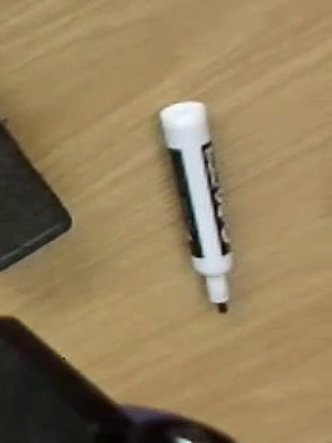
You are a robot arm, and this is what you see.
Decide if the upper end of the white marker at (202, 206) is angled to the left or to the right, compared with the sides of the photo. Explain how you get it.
Ends: upper (180, 102); lower (224, 312)
Result: Left.
